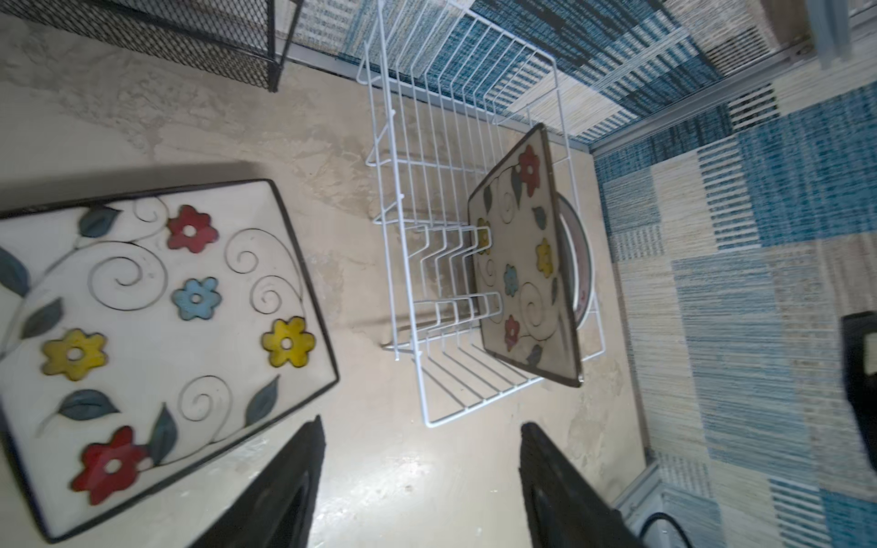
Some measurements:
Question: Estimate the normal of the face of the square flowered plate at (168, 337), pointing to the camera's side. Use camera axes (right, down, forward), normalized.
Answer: (0.66, -0.14, -0.74)

